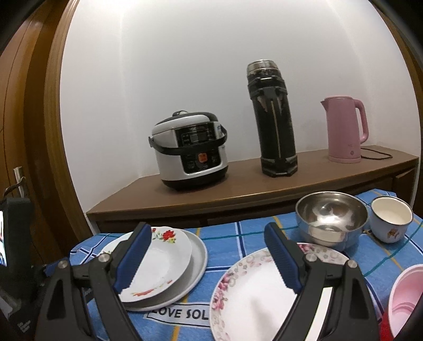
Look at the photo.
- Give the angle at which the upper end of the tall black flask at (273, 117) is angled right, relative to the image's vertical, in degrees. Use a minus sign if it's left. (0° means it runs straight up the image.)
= -9
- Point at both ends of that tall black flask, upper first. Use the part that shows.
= (260, 59) and (279, 176)
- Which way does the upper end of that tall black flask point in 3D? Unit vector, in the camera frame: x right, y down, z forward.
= (-0.16, -0.97, -0.20)
